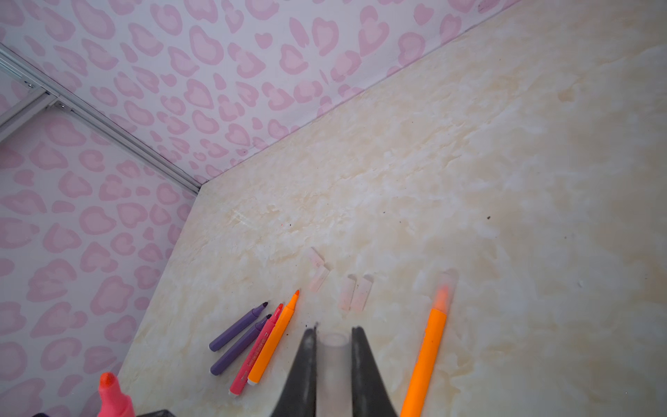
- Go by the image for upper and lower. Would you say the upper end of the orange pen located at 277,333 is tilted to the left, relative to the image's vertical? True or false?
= false
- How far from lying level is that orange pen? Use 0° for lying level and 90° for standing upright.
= 2 degrees
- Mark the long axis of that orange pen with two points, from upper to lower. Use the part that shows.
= 299,290 and 250,384
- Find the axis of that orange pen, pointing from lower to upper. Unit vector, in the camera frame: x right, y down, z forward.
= (0.46, -0.83, 0.32)
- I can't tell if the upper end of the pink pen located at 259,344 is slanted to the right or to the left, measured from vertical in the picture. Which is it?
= to the right
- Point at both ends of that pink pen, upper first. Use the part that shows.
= 282,303 and 232,394
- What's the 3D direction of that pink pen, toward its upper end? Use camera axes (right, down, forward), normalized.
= (0.49, -0.82, 0.29)
